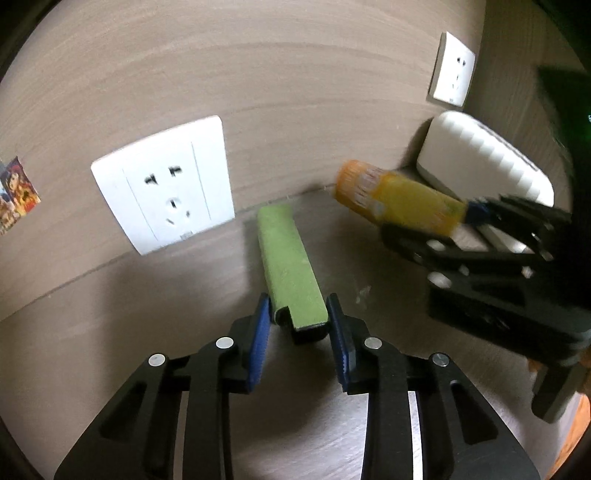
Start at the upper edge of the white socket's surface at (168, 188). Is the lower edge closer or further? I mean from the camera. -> further
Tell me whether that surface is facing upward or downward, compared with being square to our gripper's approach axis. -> down
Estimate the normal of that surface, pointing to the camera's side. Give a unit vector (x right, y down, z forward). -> x=0.49, y=0.66, z=-0.57
